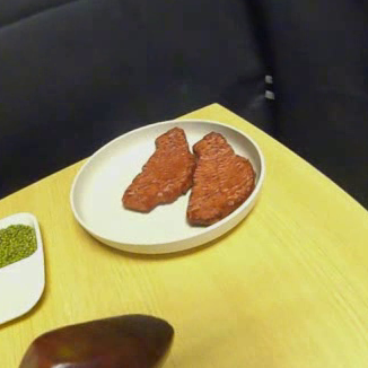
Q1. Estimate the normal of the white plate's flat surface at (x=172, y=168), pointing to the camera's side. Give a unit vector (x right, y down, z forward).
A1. (-0.30, -0.70, -0.65)

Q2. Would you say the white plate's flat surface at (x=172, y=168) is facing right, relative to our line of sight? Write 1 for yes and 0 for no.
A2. 0

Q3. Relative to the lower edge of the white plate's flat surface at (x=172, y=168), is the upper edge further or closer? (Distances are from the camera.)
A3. further

